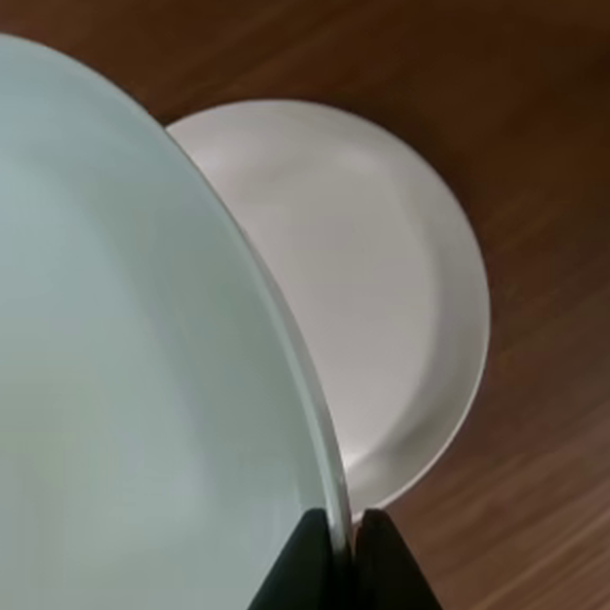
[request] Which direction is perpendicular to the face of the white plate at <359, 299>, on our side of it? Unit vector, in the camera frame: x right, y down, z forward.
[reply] [-0.08, -0.01, -1.00]
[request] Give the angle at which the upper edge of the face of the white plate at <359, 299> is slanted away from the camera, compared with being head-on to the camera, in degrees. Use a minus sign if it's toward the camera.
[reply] 1
